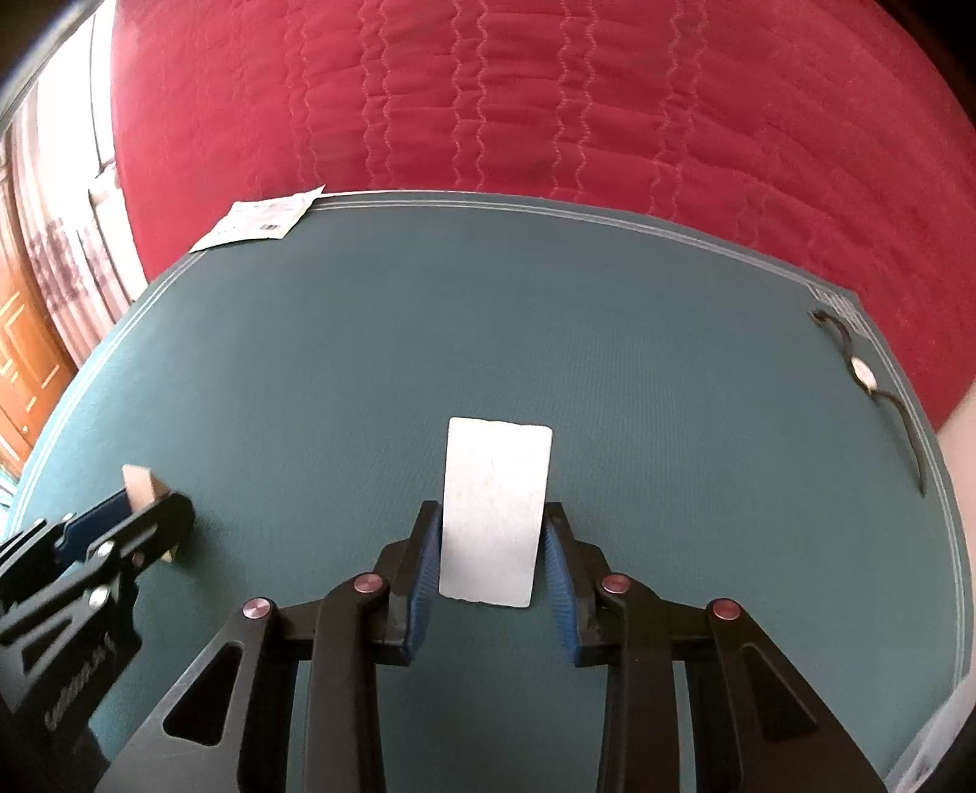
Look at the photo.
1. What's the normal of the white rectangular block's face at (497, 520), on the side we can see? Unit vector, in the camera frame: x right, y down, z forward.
x=-0.09, y=0.00, z=-1.00
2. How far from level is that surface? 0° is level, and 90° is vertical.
40 degrees
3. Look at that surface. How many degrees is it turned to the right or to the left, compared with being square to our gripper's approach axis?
left by 6 degrees
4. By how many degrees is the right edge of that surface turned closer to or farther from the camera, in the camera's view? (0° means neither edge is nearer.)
closer by 4 degrees
